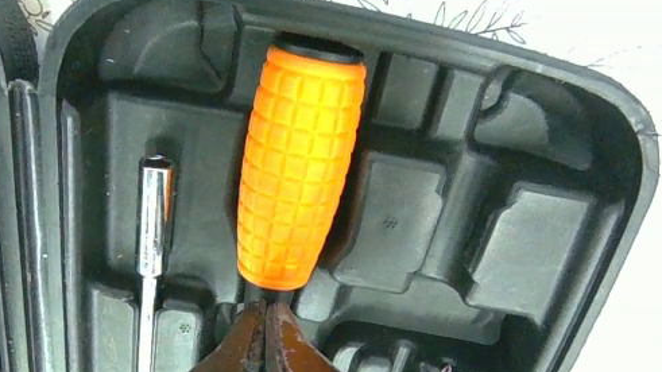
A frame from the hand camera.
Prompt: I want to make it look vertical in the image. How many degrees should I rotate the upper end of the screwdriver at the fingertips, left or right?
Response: turn it left by 11°

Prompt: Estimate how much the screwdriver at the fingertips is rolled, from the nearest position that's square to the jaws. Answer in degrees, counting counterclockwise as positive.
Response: -10

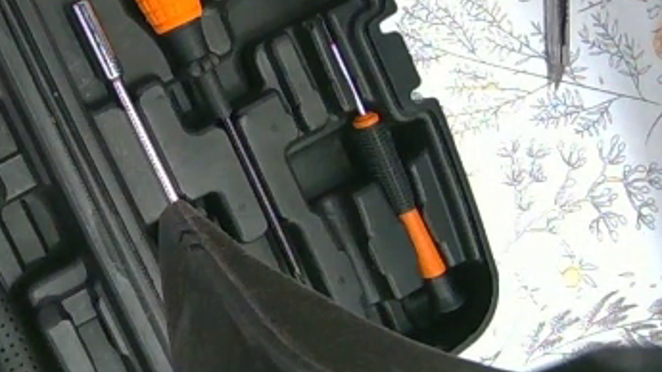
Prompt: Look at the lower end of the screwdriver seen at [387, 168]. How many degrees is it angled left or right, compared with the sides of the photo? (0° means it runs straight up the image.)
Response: right by 25°

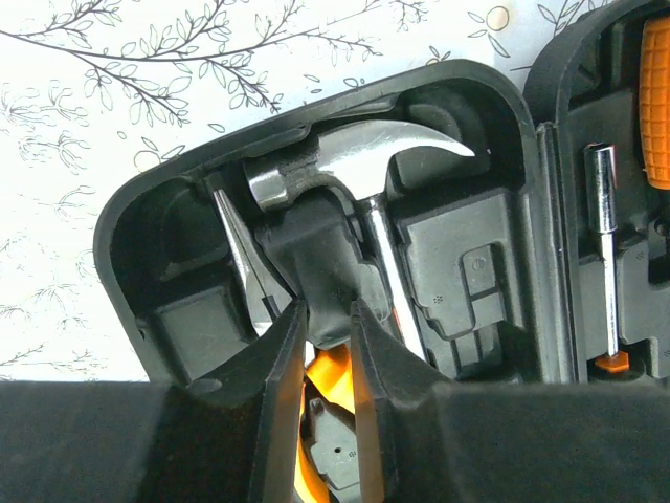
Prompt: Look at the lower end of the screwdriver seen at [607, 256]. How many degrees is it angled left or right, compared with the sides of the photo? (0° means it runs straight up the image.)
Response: right by 5°

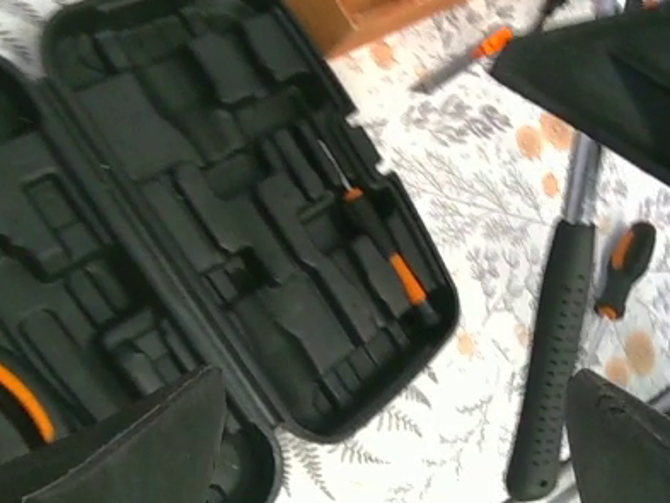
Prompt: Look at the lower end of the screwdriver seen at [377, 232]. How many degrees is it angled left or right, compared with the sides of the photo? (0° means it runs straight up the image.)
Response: right by 33°

